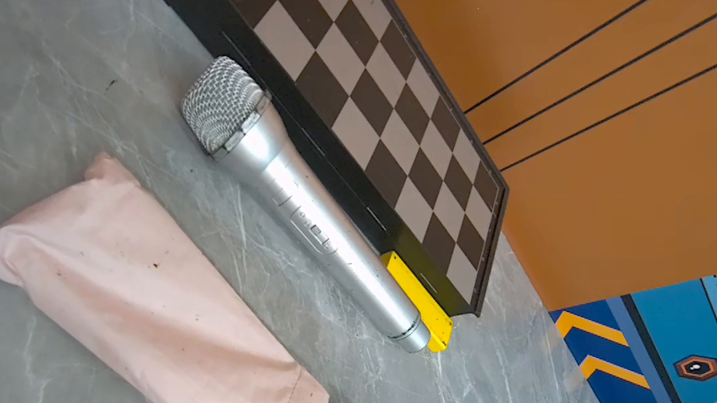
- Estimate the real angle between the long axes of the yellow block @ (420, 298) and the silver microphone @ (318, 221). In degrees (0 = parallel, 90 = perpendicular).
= 8°
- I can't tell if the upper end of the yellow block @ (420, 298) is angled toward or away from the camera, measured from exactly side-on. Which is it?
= toward
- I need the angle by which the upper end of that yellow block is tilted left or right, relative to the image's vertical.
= left by 36°
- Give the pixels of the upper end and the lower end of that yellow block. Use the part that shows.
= (387, 252) and (453, 343)
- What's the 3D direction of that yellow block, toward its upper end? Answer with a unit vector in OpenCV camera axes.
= (-0.60, -0.75, -0.26)
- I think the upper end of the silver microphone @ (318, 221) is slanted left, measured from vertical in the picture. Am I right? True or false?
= true
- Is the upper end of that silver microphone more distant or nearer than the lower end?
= nearer
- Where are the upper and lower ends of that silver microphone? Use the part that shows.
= (199, 77) and (423, 349)
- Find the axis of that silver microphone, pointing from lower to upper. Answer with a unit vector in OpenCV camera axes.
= (-0.59, -0.71, -0.40)
